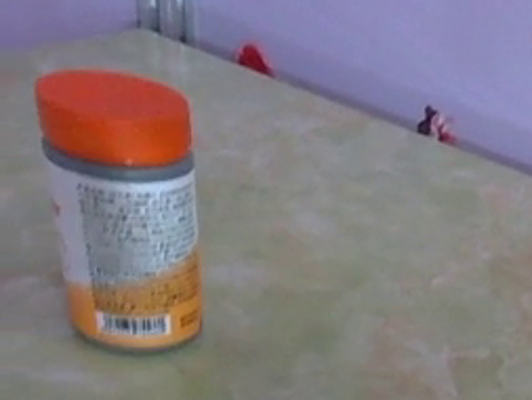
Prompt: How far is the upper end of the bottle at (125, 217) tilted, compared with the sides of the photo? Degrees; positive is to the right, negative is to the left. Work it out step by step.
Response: Ends: upper (102, 70); lower (146, 351)
Result: -9

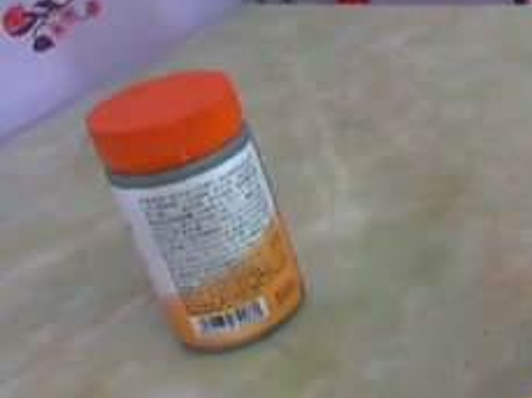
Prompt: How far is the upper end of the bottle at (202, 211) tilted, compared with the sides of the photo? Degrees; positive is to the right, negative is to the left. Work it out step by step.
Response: Ends: upper (155, 79); lower (248, 342)
Result: -19

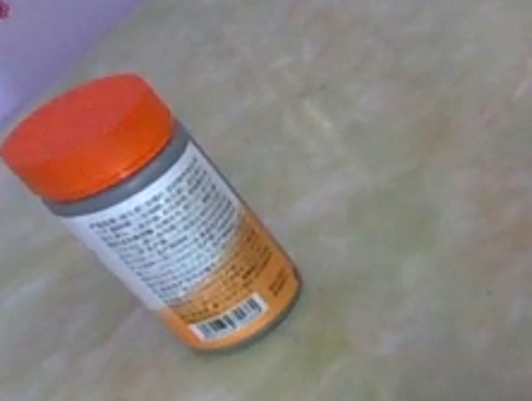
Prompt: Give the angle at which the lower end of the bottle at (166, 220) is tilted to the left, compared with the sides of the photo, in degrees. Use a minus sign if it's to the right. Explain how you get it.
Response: Ends: lower (261, 335); upper (61, 94)
Result: -40

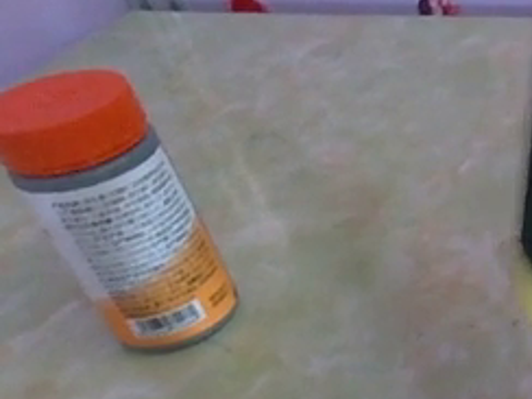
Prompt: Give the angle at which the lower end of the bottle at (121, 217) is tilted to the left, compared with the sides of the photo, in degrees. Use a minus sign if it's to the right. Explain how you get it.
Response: Ends: lower (192, 343); upper (41, 77)
Result: -30

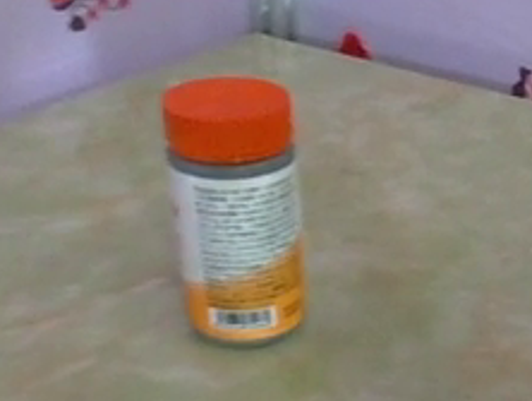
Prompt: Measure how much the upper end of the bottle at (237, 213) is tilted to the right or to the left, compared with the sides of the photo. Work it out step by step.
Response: Ends: upper (225, 77); lower (250, 345)
Result: Left by 5 degrees.

